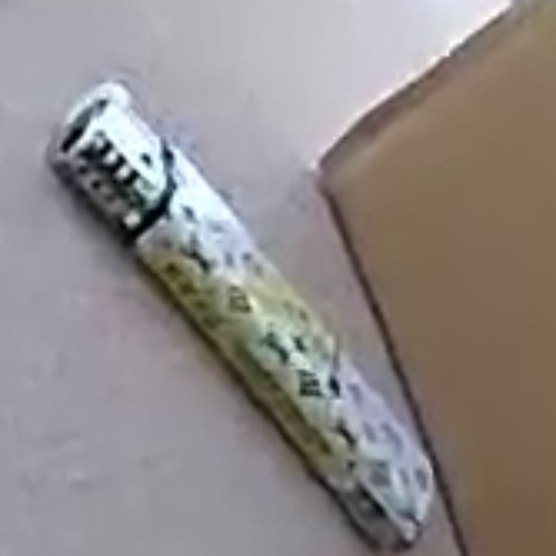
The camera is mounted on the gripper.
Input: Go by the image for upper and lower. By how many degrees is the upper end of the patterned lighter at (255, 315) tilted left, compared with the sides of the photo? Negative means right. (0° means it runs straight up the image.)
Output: 40
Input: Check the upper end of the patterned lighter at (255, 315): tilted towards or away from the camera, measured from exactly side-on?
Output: Towards
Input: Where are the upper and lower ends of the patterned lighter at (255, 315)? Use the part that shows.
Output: (73, 108) and (426, 530)
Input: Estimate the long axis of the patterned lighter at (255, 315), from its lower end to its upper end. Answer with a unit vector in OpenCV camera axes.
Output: [-0.63, -0.72, -0.29]
